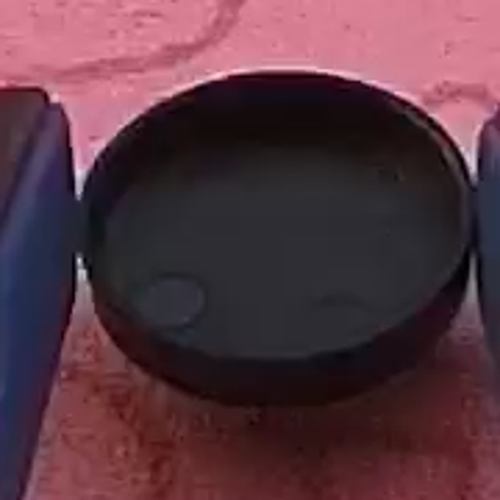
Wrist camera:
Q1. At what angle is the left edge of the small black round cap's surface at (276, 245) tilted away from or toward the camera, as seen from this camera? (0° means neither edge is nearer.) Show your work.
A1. Normal (right, down, forward): [-0.08, 0.01, -1.00]
Result: 4° away

